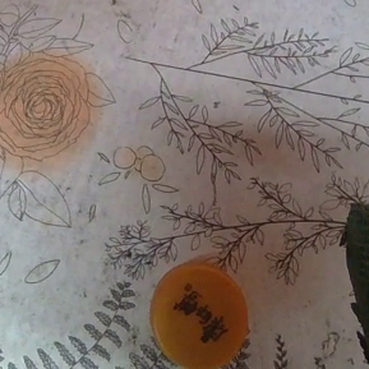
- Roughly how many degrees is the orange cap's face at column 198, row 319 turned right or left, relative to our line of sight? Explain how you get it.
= Normal (right, down, forward): x=0.04, y=-0.17, z=-0.98
Result: 4 degrees right
